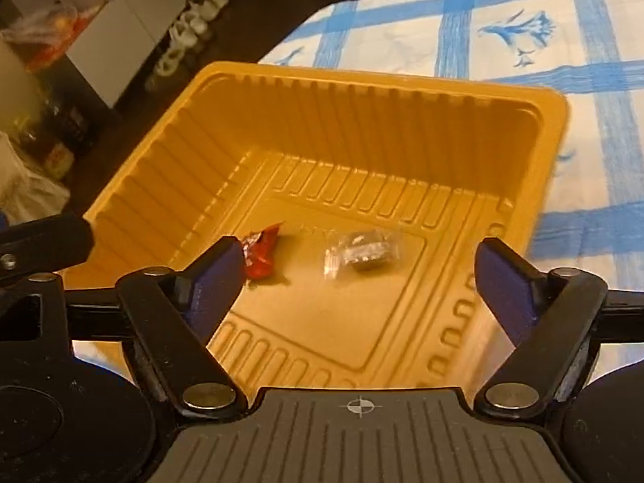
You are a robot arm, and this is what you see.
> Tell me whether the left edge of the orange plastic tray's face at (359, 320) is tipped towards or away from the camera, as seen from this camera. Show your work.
Normal (right, down, forward): [-0.41, -0.50, -0.76]
Result: away from the camera
